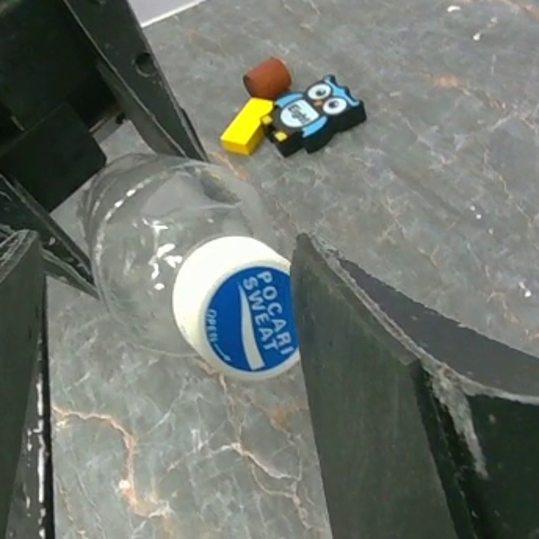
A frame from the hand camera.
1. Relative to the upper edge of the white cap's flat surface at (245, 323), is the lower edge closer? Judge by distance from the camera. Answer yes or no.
no
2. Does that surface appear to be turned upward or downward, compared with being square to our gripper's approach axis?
up
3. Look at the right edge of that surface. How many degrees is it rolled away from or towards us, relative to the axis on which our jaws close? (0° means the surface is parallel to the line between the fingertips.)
away by 8°
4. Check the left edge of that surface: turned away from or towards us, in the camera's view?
towards
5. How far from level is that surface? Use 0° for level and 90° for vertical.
62°
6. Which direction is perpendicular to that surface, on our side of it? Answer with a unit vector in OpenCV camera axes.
[0.27, 0.31, -0.91]
